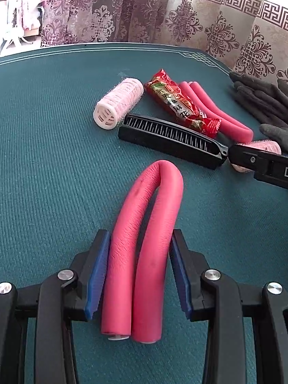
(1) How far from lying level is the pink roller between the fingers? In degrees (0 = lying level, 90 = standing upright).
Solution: 1°
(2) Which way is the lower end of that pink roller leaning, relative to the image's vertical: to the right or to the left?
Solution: Left
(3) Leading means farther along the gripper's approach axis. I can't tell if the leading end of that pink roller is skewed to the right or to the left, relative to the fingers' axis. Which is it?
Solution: Right
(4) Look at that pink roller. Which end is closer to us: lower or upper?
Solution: Lower
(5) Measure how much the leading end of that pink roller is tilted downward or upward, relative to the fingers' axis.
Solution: 37° up
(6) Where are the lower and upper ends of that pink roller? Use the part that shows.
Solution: <123, 341> and <158, 159>
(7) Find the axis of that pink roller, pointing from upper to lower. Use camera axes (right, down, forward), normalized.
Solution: (-0.17, 0.81, -0.56)
